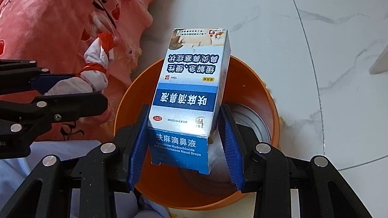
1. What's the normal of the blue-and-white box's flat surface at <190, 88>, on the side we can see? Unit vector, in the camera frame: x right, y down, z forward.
[-0.26, -0.30, -0.92]
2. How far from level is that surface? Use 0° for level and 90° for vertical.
2°
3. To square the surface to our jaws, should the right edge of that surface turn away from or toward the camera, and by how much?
turn it 19° away from the camera
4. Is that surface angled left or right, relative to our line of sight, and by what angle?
18° left
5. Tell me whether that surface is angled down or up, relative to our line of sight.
up
